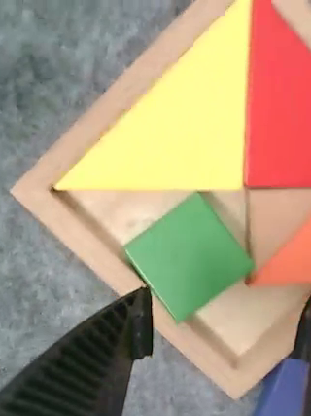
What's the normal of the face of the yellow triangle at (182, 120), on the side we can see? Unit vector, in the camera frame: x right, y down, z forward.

[0.00, 0.13, -0.99]

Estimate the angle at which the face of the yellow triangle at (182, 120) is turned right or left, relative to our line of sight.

3 deg right.

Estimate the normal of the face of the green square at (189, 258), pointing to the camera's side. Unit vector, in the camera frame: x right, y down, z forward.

[0.02, 0.11, -0.99]

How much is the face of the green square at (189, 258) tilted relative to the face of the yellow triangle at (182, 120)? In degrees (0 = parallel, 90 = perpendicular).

2 deg.

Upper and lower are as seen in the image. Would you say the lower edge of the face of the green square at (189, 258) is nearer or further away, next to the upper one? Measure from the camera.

Further away.

